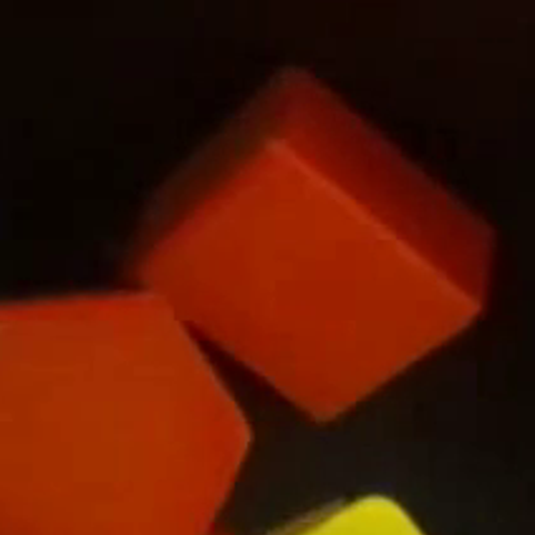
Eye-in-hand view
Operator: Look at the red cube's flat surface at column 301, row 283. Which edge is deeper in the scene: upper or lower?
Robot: lower
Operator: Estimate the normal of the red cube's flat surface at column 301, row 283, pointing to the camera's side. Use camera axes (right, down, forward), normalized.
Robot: (-0.15, 0.58, -0.80)
